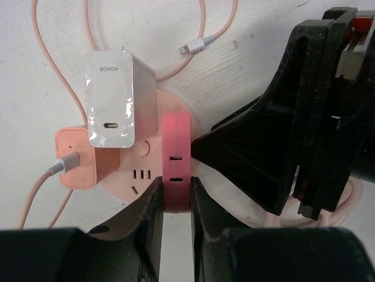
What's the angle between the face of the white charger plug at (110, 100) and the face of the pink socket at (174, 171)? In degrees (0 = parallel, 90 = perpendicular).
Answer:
6°
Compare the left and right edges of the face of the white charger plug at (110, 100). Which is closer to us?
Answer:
Right
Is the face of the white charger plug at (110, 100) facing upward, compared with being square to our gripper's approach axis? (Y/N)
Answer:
Y
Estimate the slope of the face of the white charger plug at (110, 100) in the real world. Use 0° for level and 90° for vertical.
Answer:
0°
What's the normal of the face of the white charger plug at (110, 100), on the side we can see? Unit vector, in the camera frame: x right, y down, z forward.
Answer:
[-0.09, 0.14, -0.99]
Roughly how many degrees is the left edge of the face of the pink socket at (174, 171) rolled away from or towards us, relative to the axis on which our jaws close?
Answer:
1° towards
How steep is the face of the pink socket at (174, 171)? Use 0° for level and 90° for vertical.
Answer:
6°
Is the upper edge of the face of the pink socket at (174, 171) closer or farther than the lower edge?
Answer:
Closer
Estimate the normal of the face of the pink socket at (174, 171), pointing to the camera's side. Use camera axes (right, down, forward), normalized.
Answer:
[0.02, 0.15, -0.99]
